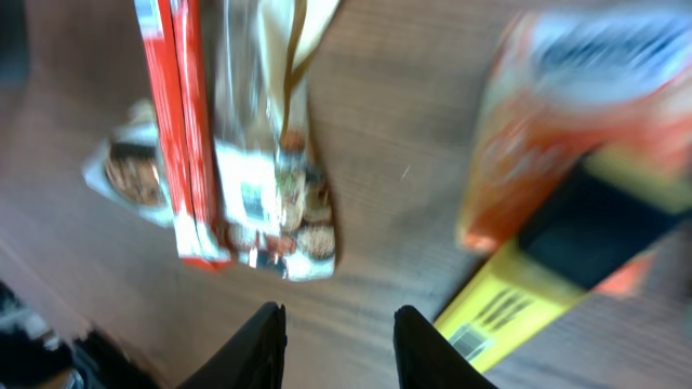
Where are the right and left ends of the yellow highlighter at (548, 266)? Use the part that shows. (657, 167) and (456, 351)
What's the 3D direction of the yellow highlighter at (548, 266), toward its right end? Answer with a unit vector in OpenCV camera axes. x=0.24, y=-0.71, z=-0.66
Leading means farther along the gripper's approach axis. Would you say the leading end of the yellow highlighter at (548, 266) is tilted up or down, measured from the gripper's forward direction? down
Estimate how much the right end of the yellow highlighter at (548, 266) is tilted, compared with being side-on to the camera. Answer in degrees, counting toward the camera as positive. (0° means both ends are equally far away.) 39
